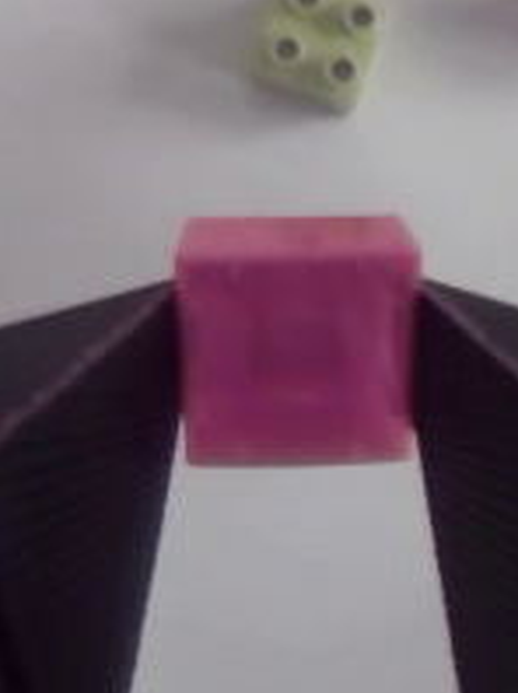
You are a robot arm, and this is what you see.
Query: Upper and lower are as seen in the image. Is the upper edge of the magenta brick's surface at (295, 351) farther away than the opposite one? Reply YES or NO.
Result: NO
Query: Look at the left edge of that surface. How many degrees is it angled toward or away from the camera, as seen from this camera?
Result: 0°
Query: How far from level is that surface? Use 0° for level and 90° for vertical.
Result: 14°
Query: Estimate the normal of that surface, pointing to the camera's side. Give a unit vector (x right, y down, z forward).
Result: x=-0.04, y=0.38, z=-0.92
